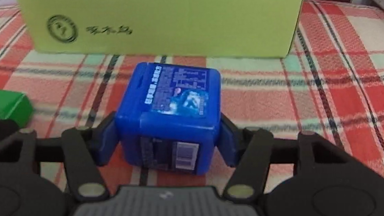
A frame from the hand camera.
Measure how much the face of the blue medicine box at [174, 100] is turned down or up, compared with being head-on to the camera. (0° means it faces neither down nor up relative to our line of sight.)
Up by 44 deg.
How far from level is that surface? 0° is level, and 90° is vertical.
5 deg.
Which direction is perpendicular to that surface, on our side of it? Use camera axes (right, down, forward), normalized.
[0.02, -0.67, -0.74]
